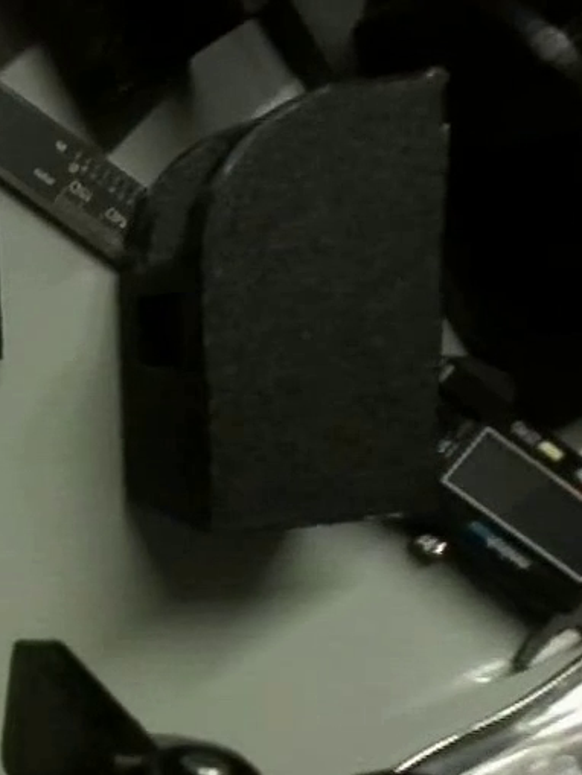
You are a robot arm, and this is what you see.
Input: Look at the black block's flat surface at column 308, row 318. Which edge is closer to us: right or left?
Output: Left.
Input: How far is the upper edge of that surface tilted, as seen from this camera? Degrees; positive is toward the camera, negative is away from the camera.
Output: 3
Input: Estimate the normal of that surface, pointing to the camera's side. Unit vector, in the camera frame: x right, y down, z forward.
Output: [0.45, 0.10, -0.89]
